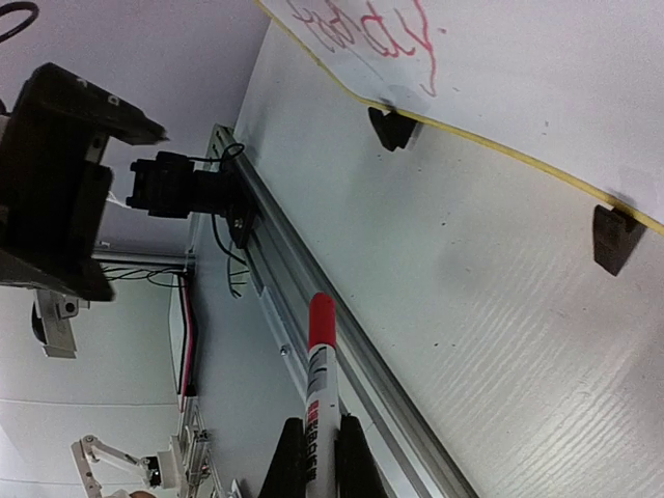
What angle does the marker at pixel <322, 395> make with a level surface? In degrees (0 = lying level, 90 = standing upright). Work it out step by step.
Ends: upper <324, 293>; lower <319, 497>
Axis, lower to upper (right, down, forward): [-0.01, -0.24, 0.97]
Up: [-0.84, -0.07, -0.54]
Result: 30°
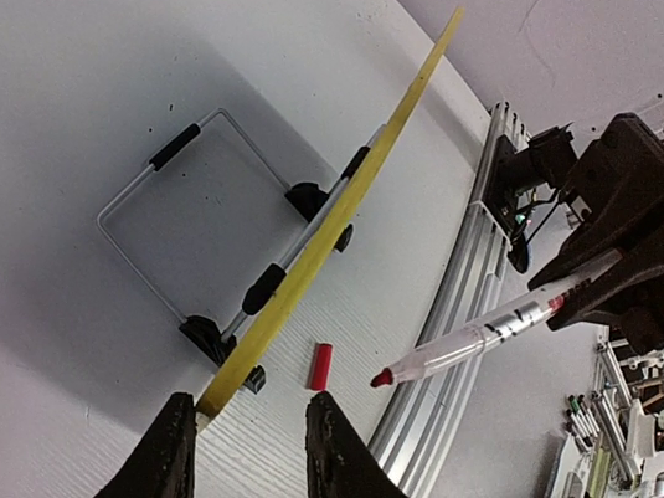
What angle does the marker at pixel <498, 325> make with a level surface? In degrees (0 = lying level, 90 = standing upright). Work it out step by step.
Ends: right <618, 251>; left <371, 385>
Axis, left to right (right, down, forward): [0.88, -0.22, 0.41]
Up: [0.62, -0.26, -0.74]
Result: 17°
